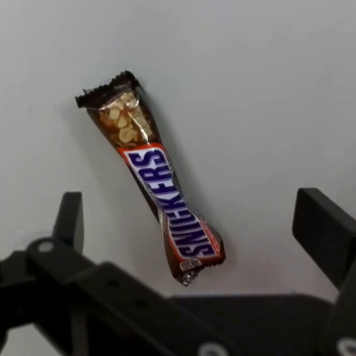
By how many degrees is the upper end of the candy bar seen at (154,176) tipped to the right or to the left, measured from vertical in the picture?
Left by 27 deg
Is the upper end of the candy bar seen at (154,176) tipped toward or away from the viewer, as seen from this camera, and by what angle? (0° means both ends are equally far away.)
Toward by 15 deg
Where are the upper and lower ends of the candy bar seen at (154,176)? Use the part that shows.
(104,79) and (206,276)
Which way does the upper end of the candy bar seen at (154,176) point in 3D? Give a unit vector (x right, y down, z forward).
[-0.43, -0.86, -0.27]
